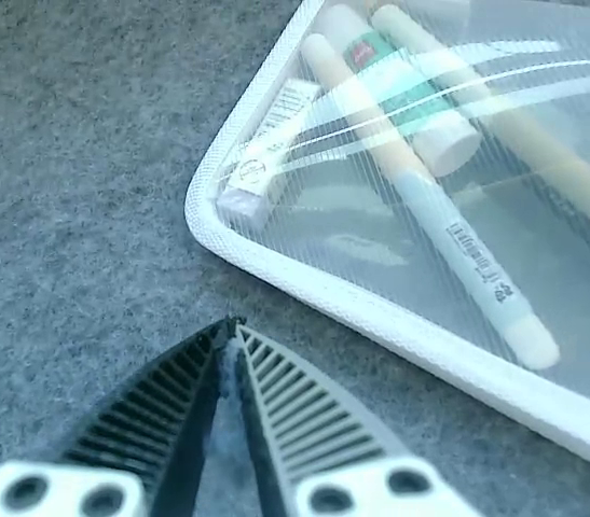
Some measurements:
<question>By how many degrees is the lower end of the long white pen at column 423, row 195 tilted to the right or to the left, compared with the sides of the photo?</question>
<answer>right by 36°</answer>
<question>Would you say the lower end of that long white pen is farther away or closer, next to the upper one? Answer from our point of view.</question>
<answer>closer</answer>
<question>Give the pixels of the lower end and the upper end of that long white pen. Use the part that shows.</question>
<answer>column 547, row 367 and column 309, row 35</answer>
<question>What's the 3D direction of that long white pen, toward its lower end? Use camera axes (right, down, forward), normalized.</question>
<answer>(0.42, 0.81, -0.40)</answer>
